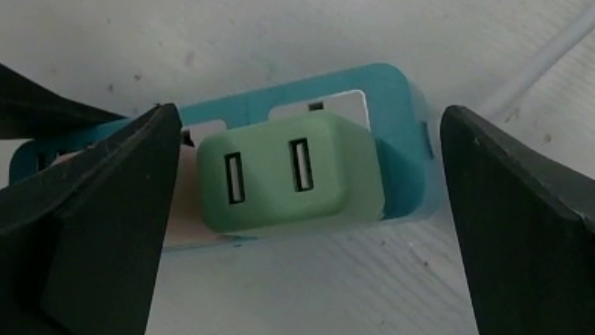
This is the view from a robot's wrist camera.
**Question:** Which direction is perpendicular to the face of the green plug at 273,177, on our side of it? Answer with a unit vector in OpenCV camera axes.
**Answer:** x=-0.33, y=0.01, z=-0.94

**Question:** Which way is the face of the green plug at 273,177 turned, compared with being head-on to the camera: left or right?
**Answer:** left

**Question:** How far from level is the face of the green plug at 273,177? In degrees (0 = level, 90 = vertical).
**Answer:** 5°

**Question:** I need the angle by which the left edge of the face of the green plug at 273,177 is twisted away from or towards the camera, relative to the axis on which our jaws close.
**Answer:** 18° away

